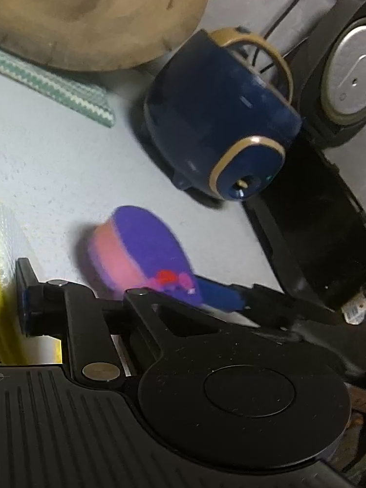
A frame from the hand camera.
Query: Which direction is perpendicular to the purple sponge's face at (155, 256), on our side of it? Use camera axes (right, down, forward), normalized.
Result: (0.68, -0.54, -0.49)
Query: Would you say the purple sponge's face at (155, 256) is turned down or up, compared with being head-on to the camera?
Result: Up.
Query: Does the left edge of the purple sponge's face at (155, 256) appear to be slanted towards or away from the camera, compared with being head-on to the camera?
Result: Towards the camera.
